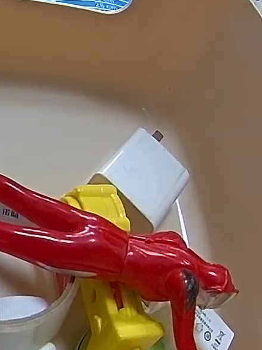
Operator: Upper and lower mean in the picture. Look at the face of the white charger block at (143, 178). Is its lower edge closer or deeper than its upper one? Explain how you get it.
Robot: Normal (right, down, forward): [0.49, -0.49, -0.72]
Result: closer
